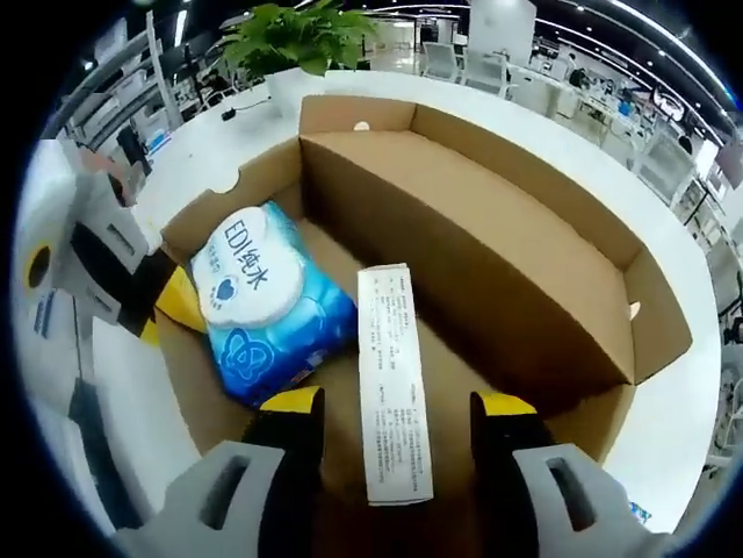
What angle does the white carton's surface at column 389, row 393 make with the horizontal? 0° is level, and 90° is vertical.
2°.
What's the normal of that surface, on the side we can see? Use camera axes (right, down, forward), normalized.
(-0.11, -0.54, -0.84)
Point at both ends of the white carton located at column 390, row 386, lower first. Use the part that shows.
column 401, row 505 and column 381, row 264
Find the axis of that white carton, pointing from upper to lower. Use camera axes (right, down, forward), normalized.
(0.04, 0.84, -0.54)
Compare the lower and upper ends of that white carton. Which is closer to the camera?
The lower end.
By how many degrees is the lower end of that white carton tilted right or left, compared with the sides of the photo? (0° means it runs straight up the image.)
Right by 5°.
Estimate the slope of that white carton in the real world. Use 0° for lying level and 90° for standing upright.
0°.
